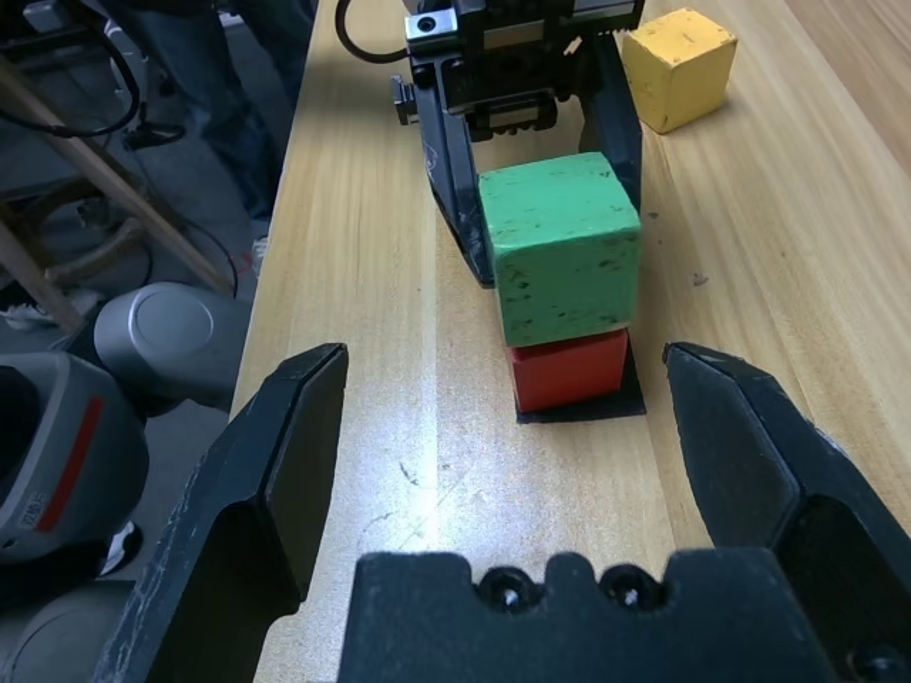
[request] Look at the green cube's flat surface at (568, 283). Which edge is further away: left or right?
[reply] Right
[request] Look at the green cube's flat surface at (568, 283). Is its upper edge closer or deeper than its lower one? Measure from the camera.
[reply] Closer
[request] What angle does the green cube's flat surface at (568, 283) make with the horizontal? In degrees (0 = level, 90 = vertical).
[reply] 84 degrees
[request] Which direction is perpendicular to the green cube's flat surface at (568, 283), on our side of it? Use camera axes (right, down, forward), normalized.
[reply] x=0.07, y=0.76, z=-0.65
